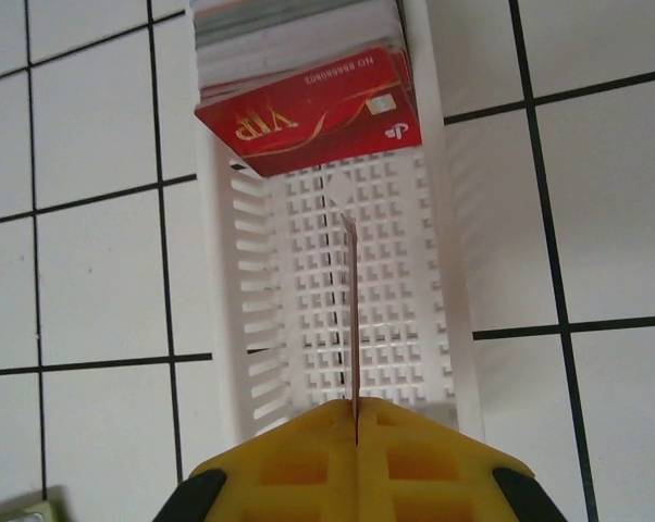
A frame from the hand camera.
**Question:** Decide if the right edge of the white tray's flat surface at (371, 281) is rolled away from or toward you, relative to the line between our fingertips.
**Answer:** toward me

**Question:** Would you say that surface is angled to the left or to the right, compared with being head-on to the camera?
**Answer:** to the left

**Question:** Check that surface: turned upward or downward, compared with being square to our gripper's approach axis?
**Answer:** upward

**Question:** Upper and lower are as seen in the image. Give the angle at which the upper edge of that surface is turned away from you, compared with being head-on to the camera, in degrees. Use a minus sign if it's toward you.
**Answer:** 1

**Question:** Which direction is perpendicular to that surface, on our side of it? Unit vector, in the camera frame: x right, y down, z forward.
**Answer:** [-0.34, -0.06, -0.94]

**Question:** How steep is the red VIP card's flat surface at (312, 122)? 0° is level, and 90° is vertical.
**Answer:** 73 degrees

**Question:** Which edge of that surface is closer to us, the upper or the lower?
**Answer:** the upper edge

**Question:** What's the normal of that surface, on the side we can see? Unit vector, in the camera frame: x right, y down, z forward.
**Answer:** [-0.03, 0.92, -0.38]

